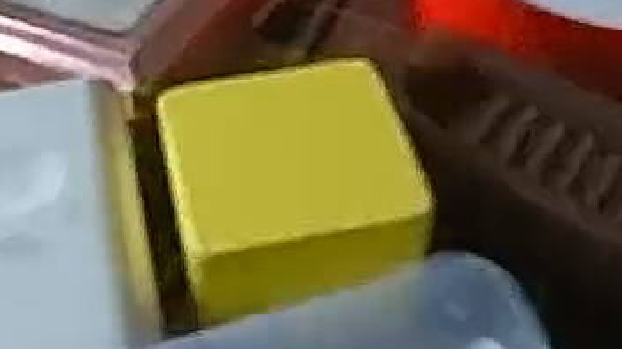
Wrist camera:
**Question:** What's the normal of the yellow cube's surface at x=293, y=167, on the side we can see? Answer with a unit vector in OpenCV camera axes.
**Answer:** (0.00, -0.66, -0.75)

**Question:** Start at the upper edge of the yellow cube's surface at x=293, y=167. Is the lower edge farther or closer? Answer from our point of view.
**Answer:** Closer.

